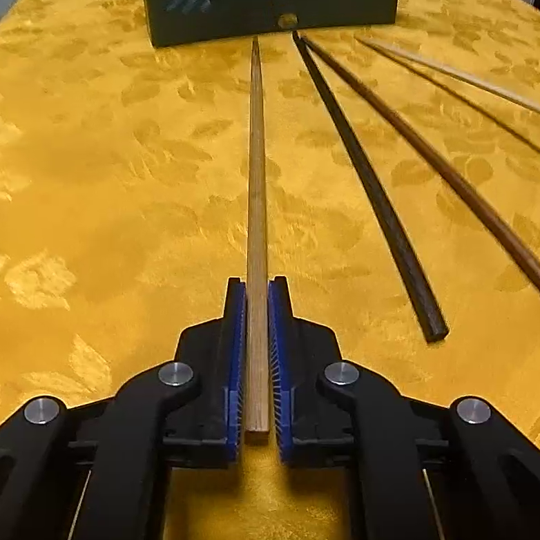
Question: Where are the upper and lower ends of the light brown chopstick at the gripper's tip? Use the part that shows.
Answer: [256, 39] and [257, 444]

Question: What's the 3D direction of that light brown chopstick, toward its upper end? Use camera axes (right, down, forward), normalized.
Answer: (-0.02, -0.75, 0.66)

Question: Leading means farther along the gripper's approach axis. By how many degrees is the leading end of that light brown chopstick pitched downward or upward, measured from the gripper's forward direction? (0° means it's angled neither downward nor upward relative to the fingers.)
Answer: 23 degrees up

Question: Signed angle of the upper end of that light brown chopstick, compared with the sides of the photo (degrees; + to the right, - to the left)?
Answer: 0

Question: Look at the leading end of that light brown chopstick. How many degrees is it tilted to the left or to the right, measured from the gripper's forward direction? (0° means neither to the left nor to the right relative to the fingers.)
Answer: 1 degree right

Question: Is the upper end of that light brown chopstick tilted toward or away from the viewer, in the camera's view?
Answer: away

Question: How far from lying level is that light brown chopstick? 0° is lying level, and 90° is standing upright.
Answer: 5 degrees

